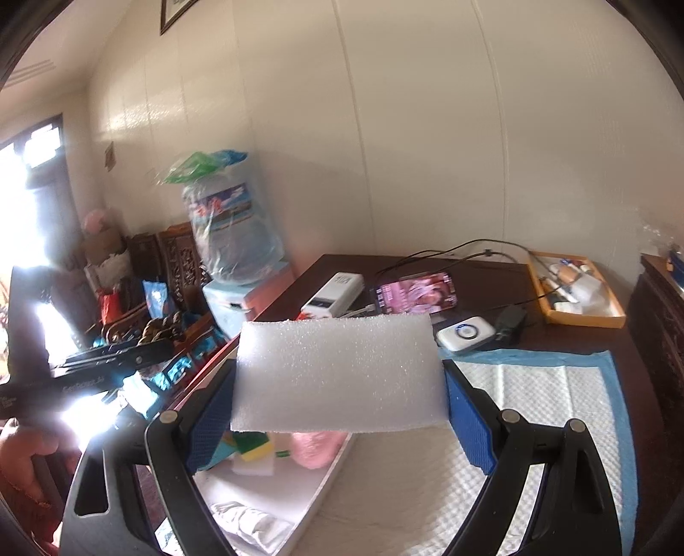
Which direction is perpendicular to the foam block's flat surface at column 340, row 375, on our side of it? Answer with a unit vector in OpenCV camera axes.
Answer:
(-0.03, -0.60, -0.80)
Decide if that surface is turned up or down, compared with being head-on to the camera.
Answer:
up
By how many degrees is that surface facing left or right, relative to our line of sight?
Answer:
left by 2°
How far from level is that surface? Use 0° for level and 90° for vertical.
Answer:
24°
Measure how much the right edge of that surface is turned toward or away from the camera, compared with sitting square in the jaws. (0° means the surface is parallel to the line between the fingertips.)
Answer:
toward by 3°
